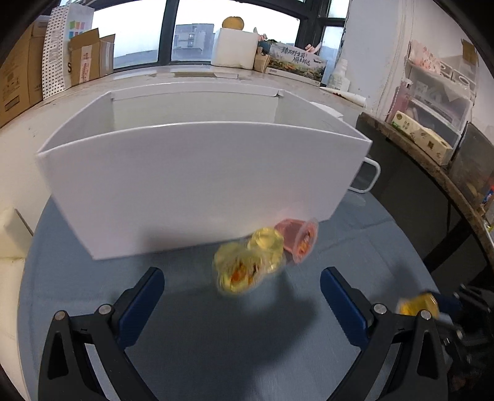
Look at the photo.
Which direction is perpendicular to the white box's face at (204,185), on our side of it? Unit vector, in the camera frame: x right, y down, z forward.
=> (0.33, 0.68, -0.66)
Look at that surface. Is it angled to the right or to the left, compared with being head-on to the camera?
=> to the right
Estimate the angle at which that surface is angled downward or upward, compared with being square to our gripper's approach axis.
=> 34° downward
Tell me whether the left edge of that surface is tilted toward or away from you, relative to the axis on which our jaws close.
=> toward me
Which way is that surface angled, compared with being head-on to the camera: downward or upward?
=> downward
